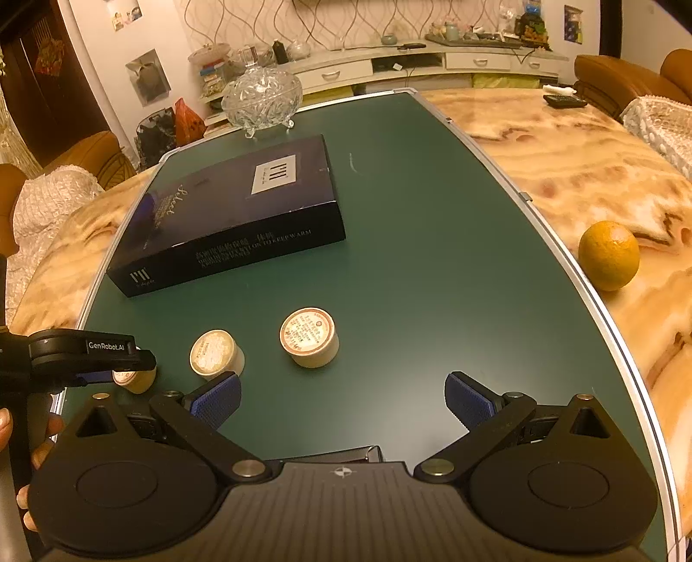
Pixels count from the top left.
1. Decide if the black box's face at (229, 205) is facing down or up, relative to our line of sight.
Up
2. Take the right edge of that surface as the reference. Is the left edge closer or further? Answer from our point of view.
Further
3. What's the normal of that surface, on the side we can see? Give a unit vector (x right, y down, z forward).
x=-0.17, y=-0.63, z=-0.76
